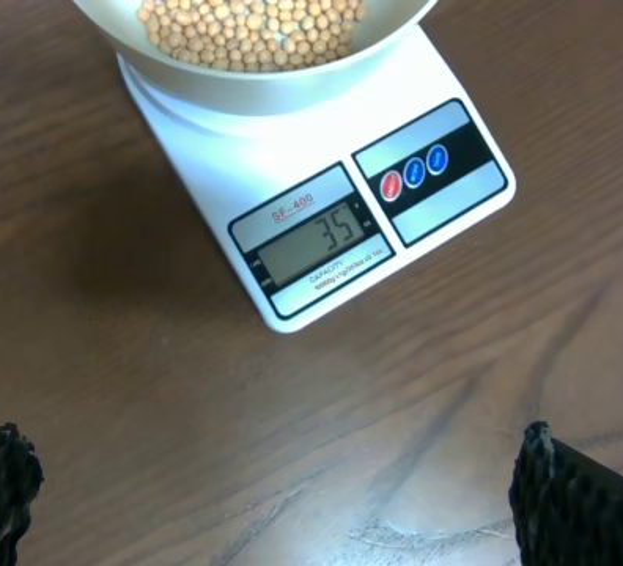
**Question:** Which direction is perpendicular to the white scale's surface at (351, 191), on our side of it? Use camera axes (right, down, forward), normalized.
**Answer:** (0.15, -0.10, -0.98)

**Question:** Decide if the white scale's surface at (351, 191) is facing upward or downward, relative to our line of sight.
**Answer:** Up

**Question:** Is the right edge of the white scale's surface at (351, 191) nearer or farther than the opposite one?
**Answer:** Farther

